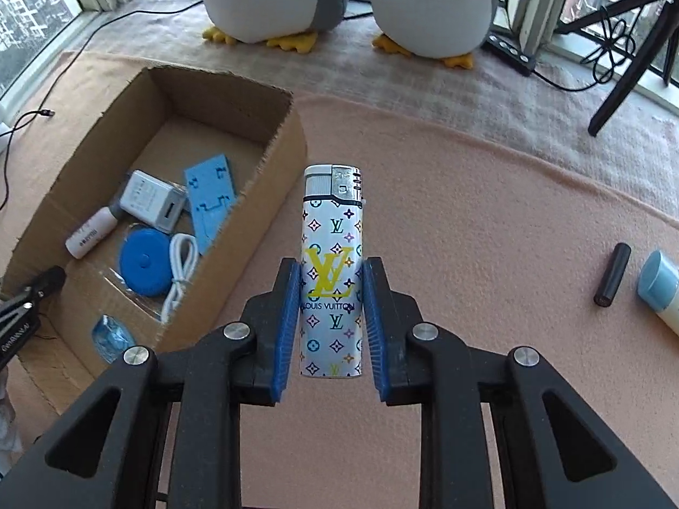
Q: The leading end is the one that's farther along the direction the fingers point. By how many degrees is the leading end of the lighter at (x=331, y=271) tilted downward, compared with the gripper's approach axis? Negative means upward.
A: -57
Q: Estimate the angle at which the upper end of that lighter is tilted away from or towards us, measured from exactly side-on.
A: 4° away
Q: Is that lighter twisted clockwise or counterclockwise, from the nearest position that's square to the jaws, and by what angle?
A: 1° CW
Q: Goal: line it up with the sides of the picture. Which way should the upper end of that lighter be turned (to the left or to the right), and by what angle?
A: turn it 1° left
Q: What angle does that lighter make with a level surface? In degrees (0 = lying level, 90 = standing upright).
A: 12°
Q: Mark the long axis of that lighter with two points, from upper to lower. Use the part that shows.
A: (x=333, y=164) and (x=328, y=377)
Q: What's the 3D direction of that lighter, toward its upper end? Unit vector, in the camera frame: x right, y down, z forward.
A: [0.01, -0.99, 0.11]
